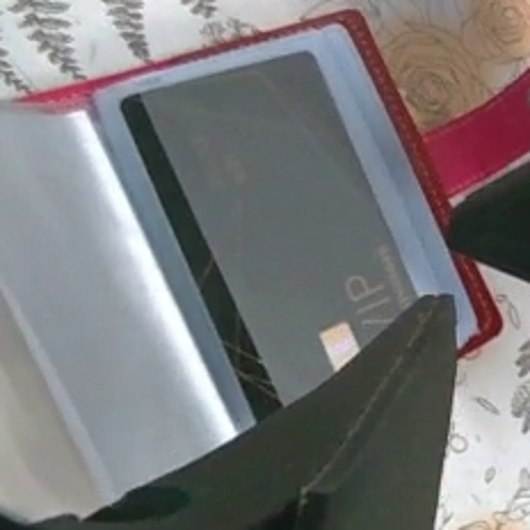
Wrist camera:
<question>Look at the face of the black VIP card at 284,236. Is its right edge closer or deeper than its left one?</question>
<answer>deeper</answer>
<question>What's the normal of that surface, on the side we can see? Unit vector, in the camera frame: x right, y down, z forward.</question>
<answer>x=0.35, y=-0.18, z=-0.92</answer>
